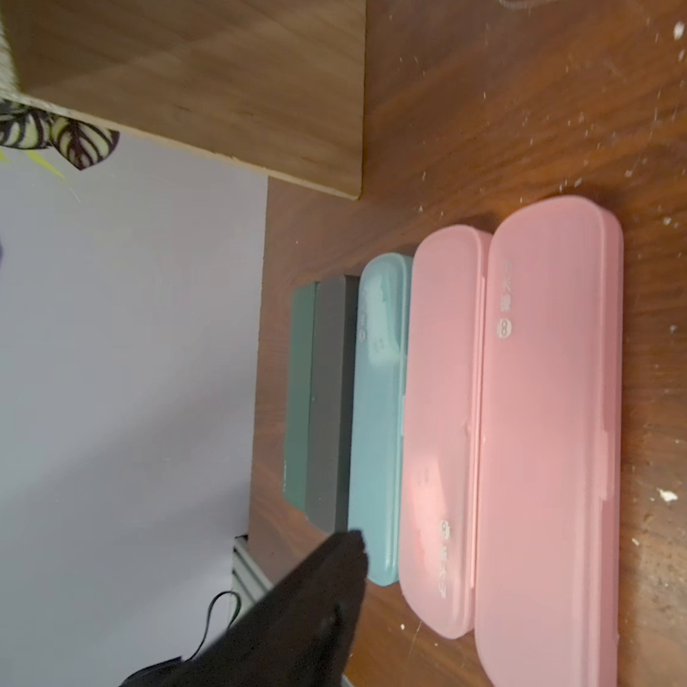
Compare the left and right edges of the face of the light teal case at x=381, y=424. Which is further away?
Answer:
The left edge.
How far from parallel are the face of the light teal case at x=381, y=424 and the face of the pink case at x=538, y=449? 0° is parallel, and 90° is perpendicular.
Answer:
5°.
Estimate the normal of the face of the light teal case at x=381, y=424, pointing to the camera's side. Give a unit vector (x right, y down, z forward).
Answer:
x=-0.91, y=-0.06, z=-0.41
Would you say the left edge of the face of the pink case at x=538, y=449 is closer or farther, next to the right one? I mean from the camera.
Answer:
Farther.
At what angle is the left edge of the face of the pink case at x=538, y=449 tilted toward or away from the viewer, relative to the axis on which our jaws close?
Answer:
46° away from the viewer.
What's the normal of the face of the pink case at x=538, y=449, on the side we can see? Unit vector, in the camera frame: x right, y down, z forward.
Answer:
x=-0.94, y=-0.06, z=-0.34
